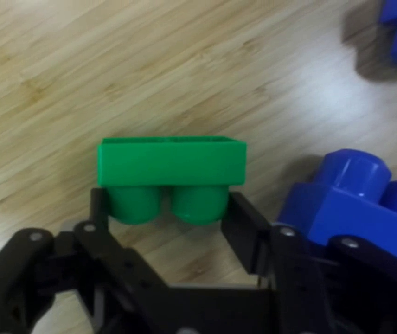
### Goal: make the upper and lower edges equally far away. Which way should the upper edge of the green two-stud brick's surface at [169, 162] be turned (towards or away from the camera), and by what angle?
Turn it away from the camera by 3°.

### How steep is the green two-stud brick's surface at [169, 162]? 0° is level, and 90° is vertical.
3°.

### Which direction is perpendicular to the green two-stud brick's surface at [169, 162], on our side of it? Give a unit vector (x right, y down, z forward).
x=0.18, y=0.07, z=-0.98

